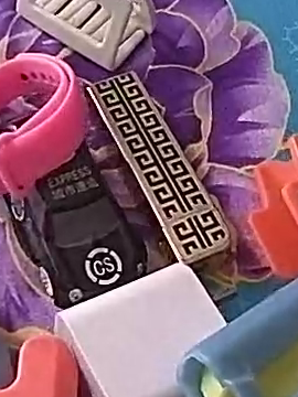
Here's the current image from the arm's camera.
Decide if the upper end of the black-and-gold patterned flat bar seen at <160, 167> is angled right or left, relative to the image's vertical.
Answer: Left.
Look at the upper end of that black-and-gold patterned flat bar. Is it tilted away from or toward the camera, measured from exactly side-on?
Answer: Away.
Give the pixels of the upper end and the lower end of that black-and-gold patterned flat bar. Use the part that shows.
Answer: <106, 74> and <214, 261>
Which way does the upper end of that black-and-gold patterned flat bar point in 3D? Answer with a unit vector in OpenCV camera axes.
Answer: (-0.43, -0.79, 0.44)
